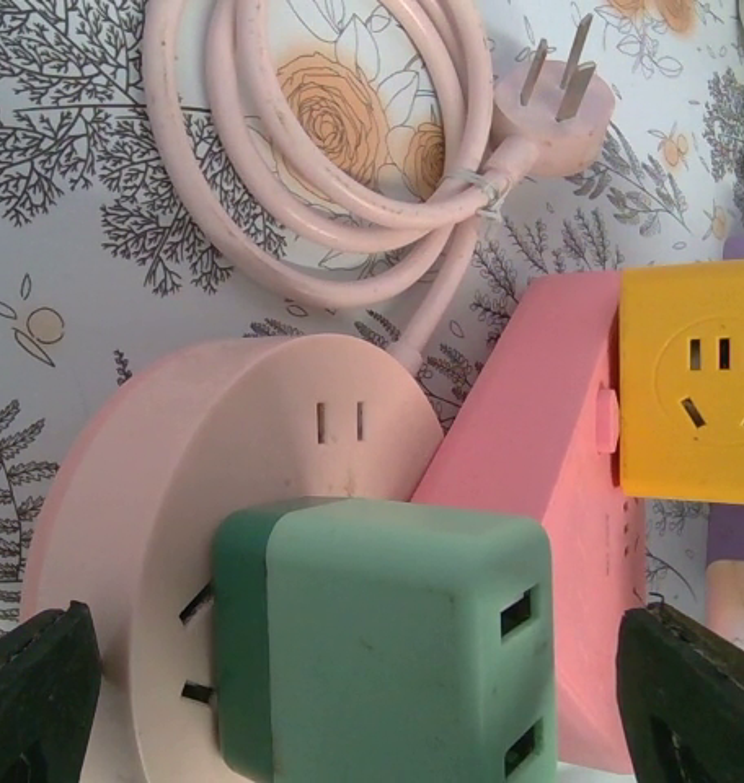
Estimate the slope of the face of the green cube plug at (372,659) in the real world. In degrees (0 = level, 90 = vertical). 68 degrees.
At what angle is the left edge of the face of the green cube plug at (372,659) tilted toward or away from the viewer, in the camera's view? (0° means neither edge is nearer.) Away from the viewer by 31 degrees.
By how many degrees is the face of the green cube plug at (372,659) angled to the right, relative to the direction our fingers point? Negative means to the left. -33
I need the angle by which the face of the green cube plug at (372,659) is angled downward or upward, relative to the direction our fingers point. Upward by 26 degrees.
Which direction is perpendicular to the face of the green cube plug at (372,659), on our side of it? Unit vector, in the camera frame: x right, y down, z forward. (-0.49, -0.01, -0.87)
